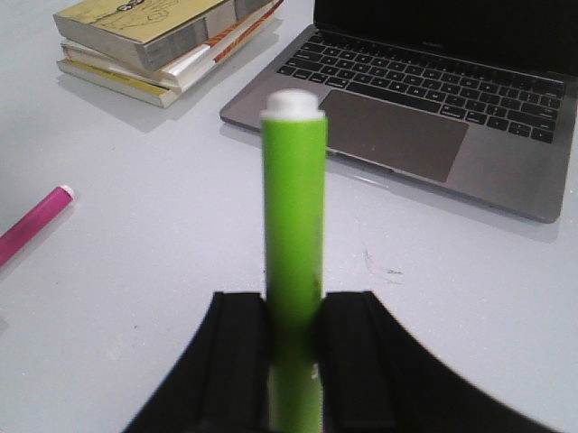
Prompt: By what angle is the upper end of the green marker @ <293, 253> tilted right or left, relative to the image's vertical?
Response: 0 degrees

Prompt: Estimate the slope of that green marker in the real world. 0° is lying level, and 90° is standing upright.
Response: 57 degrees

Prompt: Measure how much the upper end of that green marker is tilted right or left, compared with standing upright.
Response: Right by 5 degrees

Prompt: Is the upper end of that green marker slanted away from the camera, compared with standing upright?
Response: Yep

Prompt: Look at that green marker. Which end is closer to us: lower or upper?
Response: Upper

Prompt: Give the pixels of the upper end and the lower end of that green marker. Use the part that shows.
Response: <294, 89> and <291, 432>

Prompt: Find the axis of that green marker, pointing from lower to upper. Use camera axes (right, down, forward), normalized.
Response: (0.01, -0.95, -0.30)

